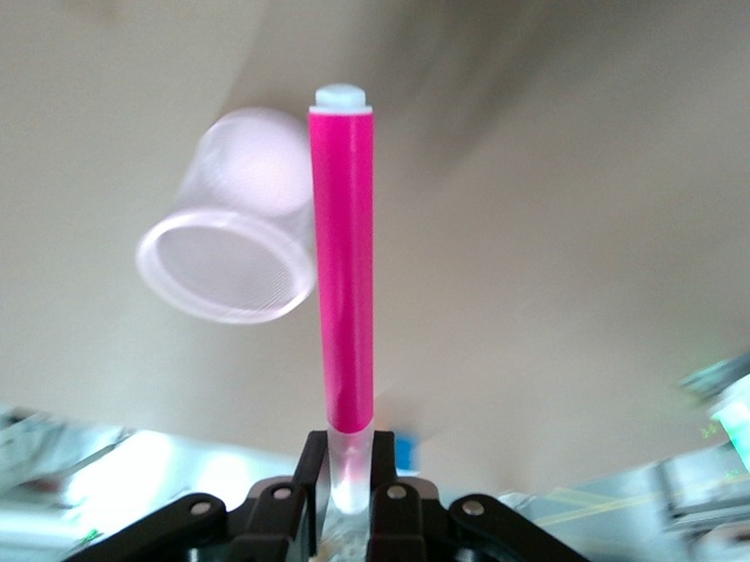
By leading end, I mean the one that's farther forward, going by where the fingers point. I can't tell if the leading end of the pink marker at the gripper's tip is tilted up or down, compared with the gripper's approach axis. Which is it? down
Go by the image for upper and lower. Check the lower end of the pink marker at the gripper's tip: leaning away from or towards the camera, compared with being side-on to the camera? away from the camera
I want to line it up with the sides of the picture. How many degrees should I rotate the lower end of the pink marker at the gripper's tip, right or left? turn it 2° left
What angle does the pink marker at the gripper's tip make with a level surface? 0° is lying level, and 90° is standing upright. 26°
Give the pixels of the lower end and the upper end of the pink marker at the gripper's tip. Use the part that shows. (353, 512) and (341, 84)
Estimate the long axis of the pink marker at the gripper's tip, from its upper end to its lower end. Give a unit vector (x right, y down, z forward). [0.00, 0.90, 0.43]
